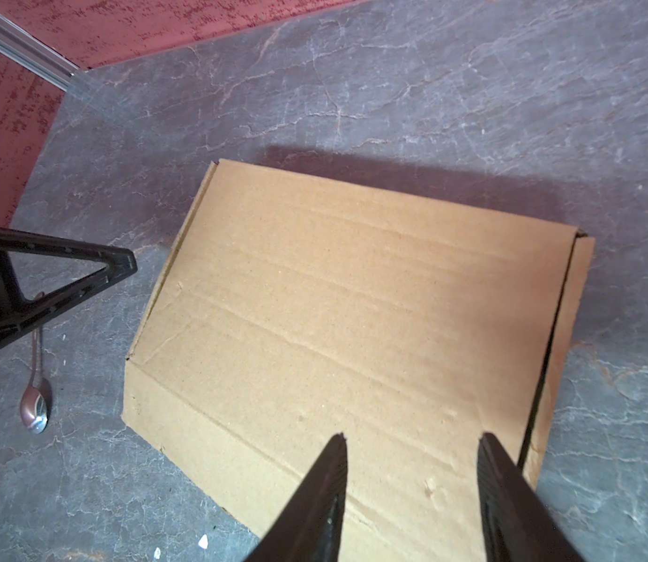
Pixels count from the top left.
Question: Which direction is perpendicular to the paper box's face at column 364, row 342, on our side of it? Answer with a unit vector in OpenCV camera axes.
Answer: (-0.53, -0.24, -0.81)

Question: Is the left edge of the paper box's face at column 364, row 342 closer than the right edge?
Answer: No

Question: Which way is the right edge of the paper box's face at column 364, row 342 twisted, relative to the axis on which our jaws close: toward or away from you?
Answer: Toward me

